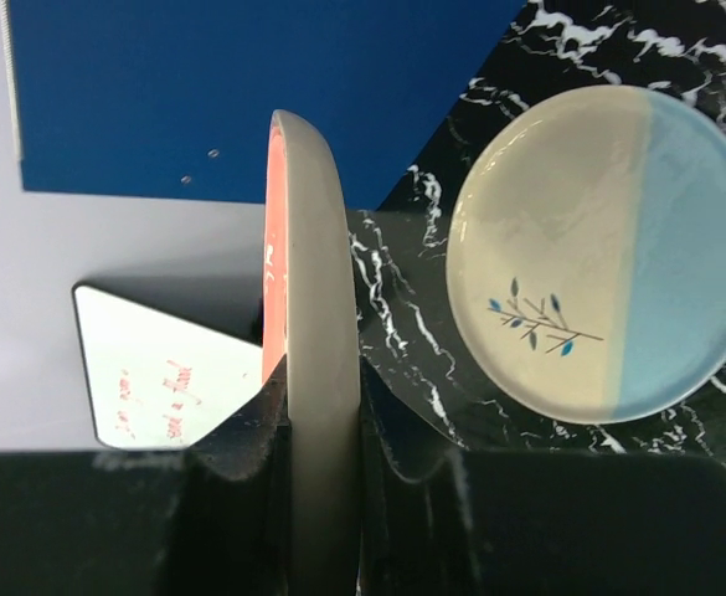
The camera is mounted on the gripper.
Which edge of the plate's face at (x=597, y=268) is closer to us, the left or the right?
right
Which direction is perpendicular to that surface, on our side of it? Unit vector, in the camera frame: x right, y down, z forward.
(-0.80, 0.03, -0.60)
